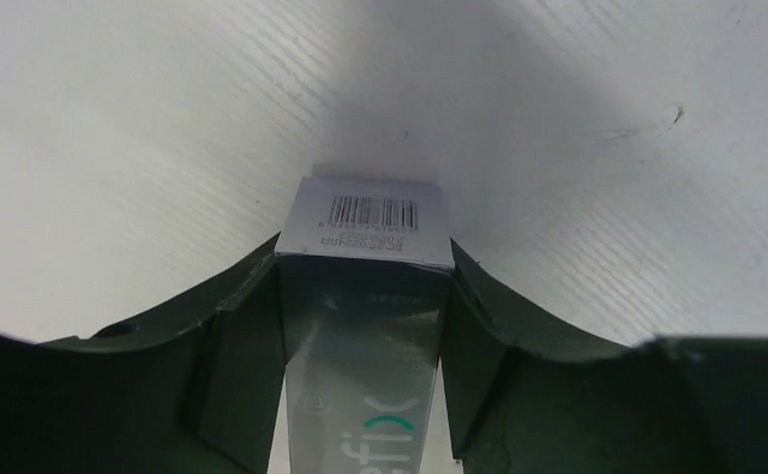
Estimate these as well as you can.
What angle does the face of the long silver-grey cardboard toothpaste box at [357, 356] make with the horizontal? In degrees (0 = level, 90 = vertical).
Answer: 5°.
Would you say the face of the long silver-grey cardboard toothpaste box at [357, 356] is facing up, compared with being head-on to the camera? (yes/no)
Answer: No.
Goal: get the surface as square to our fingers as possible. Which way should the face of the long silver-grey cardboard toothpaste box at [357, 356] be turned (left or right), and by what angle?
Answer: Turn it 1° right.
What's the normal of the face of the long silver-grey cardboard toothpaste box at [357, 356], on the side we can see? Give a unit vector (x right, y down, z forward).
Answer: x=-0.03, y=0.55, z=-0.83
